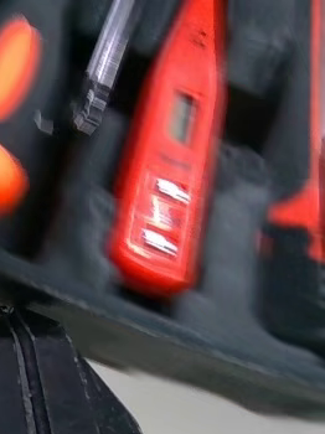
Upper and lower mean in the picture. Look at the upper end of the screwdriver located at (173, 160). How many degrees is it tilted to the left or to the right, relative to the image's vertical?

10 degrees right.

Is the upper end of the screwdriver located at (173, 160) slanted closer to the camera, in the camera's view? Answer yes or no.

No.

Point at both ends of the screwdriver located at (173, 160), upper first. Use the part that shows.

(202, 0) and (148, 295)

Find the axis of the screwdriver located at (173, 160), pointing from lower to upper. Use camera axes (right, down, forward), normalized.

[0.12, -0.77, 0.63]

